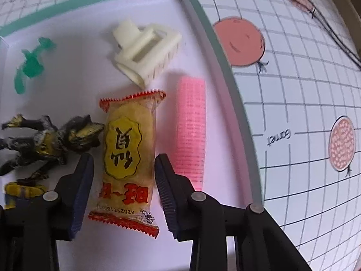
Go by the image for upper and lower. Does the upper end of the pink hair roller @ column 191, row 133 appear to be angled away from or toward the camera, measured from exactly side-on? Away
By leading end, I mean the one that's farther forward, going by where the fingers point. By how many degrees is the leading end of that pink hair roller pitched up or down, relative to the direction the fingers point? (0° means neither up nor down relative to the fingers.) 57 degrees up
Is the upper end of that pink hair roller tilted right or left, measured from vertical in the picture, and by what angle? 1 degree right
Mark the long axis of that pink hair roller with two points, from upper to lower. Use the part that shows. column 190, row 75 and column 188, row 190
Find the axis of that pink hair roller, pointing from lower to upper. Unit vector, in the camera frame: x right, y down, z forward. (0.02, -0.98, 0.19)
